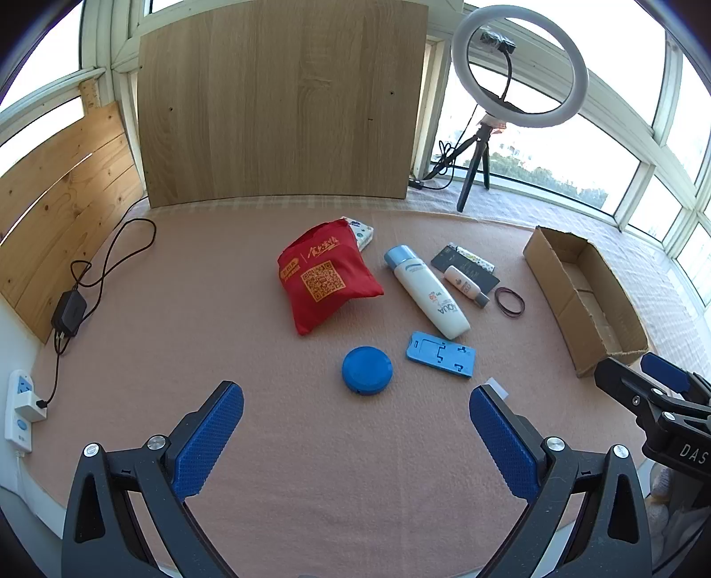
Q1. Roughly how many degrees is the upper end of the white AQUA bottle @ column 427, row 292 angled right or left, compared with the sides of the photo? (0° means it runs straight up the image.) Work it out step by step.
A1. Ends: upper column 391, row 248; lower column 461, row 337
Result: 38° left

